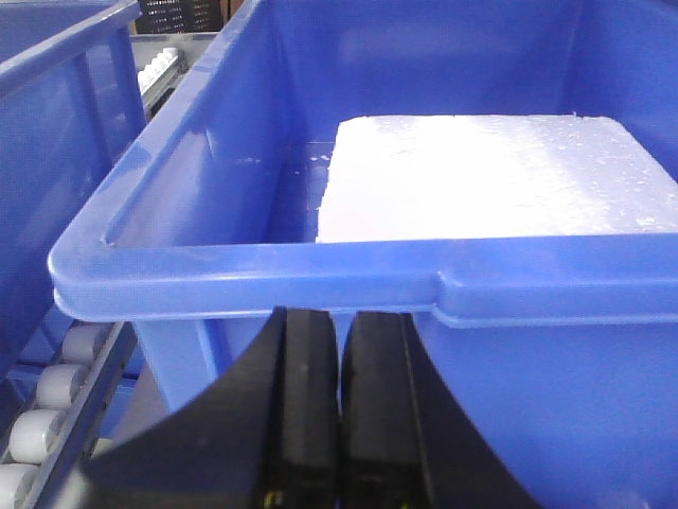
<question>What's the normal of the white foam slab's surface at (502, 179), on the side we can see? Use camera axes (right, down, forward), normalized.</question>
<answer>(-0.01, -0.82, -0.58)</answer>
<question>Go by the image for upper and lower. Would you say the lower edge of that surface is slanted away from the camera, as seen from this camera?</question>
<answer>nope</answer>
